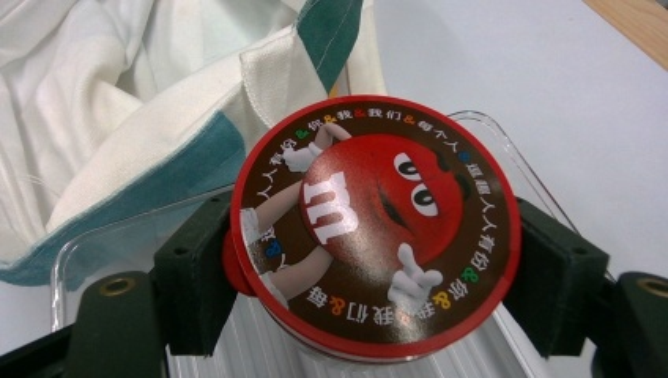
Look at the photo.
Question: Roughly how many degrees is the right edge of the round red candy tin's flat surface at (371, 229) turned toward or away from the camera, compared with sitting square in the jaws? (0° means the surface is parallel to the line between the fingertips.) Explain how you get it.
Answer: Normal (right, down, forward): x=0.03, y=-0.44, z=-0.90
Line between the fingertips: x=1.00, y=0.01, z=0.01
Result: Away from the camera by 1°

